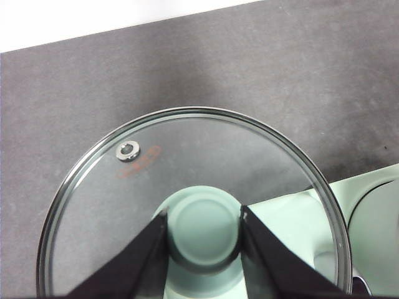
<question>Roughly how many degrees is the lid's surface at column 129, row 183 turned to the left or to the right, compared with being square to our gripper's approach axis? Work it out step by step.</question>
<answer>Normal (right, down, forward): (0.12, -0.22, -0.97)
Fingers: (0.02, -0.35, 0.94)
Result: 10° right</answer>
